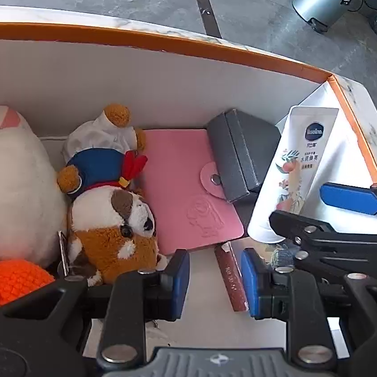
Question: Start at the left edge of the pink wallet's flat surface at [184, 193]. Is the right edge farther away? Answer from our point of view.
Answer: yes

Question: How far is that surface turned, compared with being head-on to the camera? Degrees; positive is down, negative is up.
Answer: -22

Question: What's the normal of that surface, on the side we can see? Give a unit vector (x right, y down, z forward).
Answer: [0.36, -0.37, -0.86]

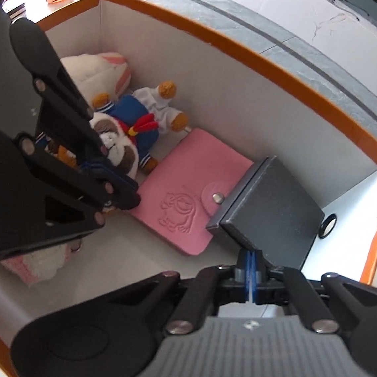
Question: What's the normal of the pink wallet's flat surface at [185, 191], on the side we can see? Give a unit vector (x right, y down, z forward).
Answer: [0.06, -0.44, -0.89]

